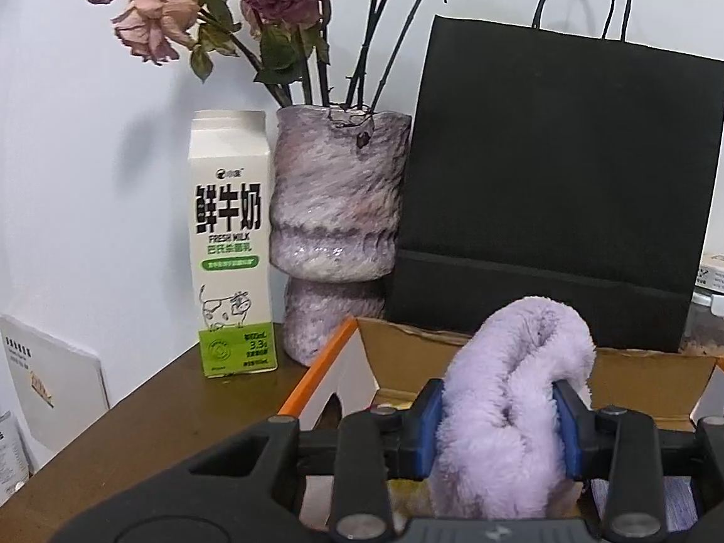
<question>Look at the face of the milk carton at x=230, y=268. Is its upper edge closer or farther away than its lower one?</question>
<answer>Closer.</answer>
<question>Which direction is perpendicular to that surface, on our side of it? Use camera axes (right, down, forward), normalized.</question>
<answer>x=0.33, y=0.28, z=-0.90</answer>
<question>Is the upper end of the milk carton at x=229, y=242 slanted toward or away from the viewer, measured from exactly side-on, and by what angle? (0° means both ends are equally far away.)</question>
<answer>12° toward.</answer>
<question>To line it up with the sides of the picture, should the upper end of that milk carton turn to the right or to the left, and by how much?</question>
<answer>Turn it 2° right.</answer>
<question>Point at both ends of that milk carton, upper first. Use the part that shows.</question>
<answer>x=231, y=109 and x=240, y=373</answer>
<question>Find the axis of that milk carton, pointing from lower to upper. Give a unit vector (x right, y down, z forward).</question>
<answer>x=0.01, y=-0.96, z=-0.26</answer>
